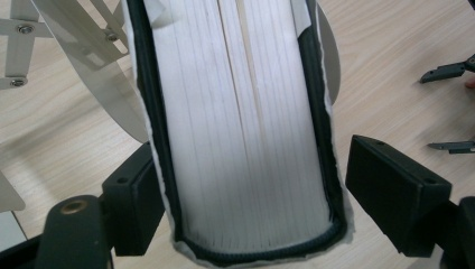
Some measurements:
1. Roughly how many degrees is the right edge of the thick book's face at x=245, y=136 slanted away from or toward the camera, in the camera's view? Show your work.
Normal (right, down, forward): (0.07, -0.04, -1.00)
Result: 6° away from the camera
